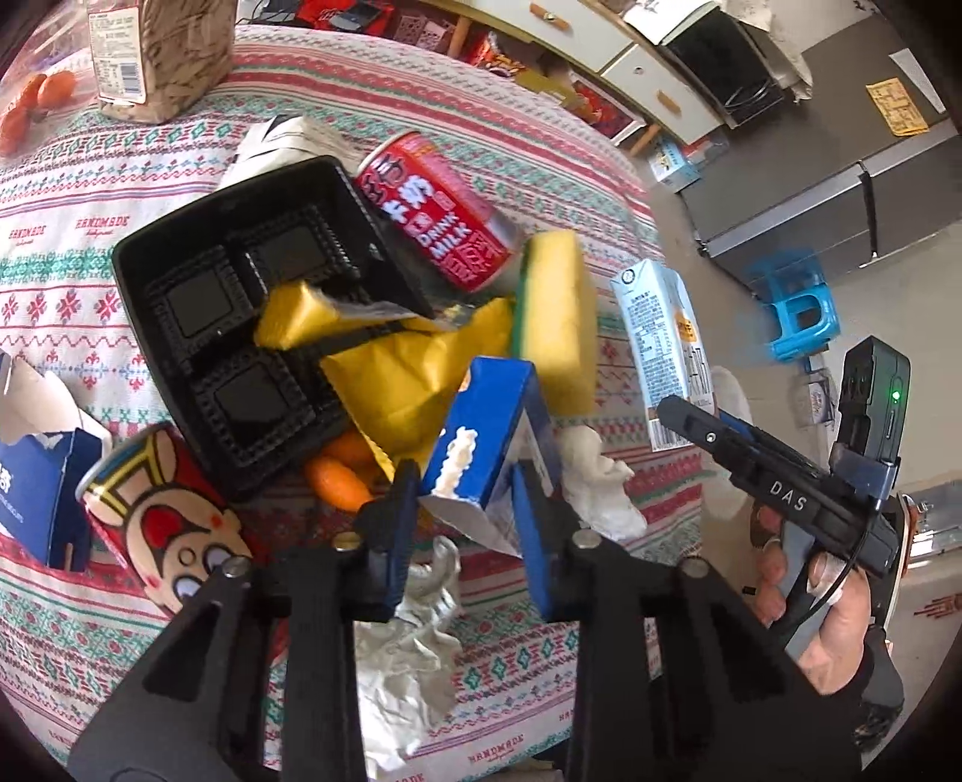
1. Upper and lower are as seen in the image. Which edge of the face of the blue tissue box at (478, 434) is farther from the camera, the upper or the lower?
upper
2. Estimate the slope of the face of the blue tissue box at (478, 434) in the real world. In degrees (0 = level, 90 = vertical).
49°
